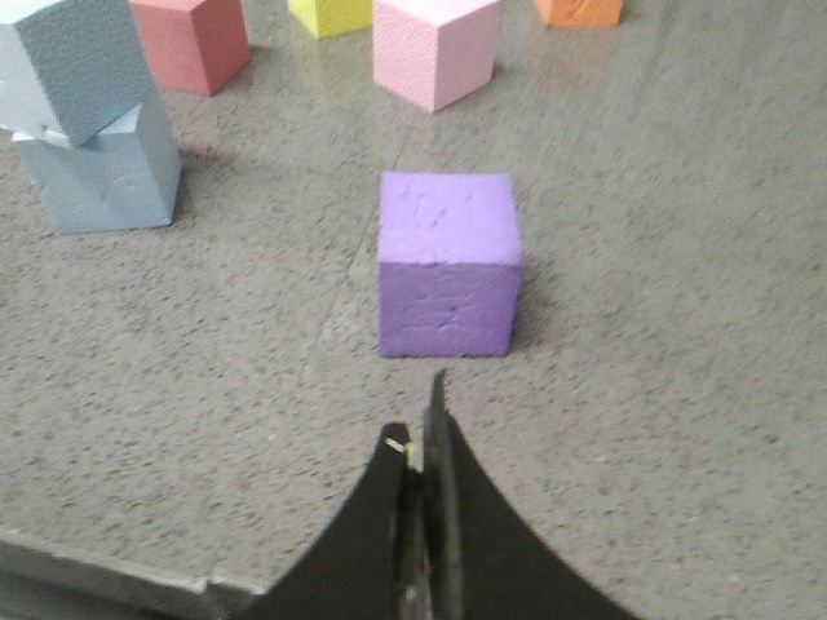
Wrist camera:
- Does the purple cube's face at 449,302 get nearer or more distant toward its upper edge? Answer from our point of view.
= nearer
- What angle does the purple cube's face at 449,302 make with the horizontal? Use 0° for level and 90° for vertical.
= 88°
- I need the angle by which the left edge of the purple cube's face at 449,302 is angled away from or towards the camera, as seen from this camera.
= 5° towards the camera
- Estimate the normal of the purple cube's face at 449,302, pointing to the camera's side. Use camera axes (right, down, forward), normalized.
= [0.02, 0.72, -0.70]
